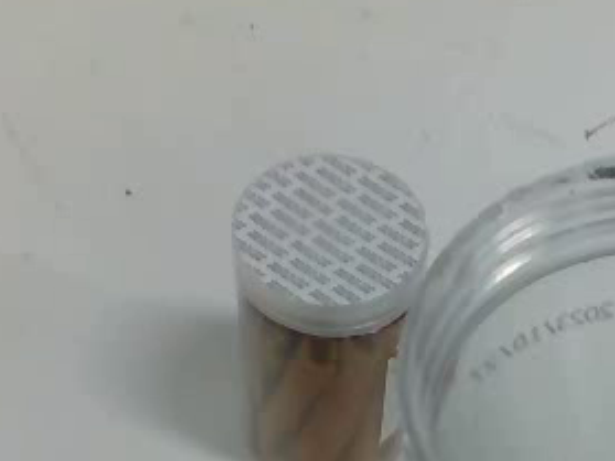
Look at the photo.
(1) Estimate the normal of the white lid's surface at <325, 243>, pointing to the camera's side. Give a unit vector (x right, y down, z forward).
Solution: x=0.00, y=-0.64, z=-0.76
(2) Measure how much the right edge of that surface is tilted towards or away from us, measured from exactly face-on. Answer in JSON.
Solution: {"direction": "none", "degrees": 0}
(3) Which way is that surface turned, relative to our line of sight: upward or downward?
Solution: up
